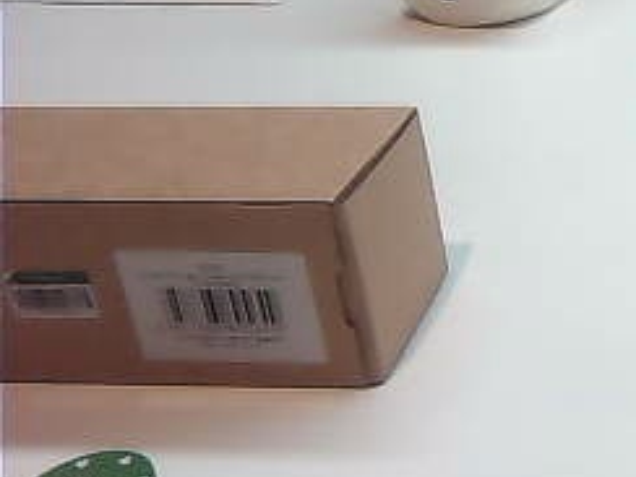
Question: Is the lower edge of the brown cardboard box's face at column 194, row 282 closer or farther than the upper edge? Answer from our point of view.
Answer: Farther

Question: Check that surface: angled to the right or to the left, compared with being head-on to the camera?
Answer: Left

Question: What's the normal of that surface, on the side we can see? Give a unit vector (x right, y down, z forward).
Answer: (-0.43, 0.49, -0.76)

